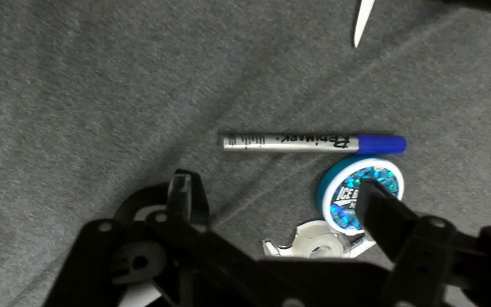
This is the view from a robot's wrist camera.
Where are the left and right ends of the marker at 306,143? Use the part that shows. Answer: 221,142 and 406,145
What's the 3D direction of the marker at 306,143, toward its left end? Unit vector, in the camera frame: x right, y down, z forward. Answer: [-0.97, -0.01, -0.24]
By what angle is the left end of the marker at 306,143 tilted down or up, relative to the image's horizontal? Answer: 1° up.
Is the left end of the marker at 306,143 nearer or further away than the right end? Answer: Nearer.
